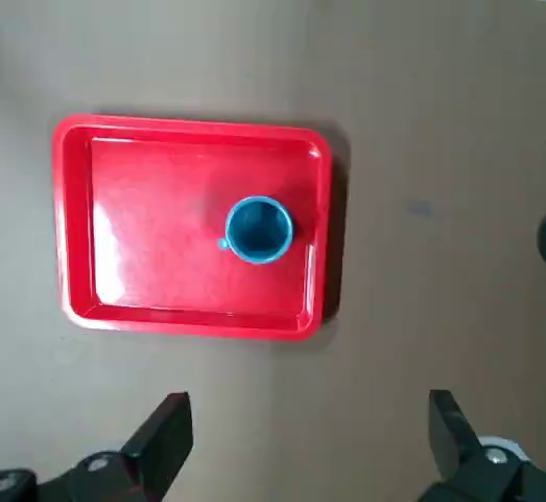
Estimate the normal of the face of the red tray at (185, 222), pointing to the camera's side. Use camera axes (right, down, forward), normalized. (-0.14, 0.17, -0.98)
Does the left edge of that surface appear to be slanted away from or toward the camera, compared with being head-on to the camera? Away from the camera
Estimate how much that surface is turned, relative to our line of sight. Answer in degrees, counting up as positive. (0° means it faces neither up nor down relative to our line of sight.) -6
